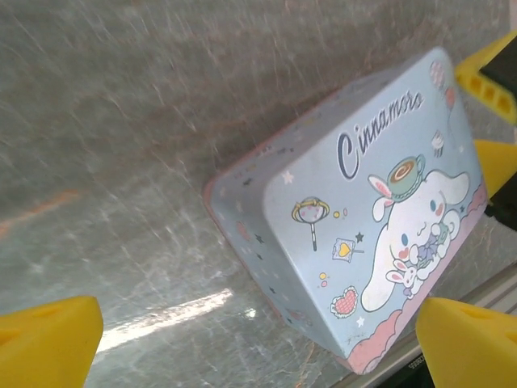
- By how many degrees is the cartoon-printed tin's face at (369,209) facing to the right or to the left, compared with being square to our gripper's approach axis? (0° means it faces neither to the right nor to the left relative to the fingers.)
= 34° right
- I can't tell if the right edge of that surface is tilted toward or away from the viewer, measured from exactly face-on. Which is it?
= away
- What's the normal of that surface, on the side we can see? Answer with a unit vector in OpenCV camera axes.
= (0.52, 0.03, -0.85)
